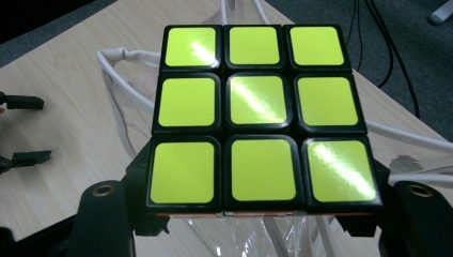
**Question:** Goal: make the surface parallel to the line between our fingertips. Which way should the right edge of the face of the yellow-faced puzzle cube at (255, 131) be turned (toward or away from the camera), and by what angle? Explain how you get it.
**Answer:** Normal (right, down, forward): [0.00, -0.39, -0.92]
Line between the fingertips: [1.00, 0.01, 0.01]
Result: Turn it 1 deg away from the camera.

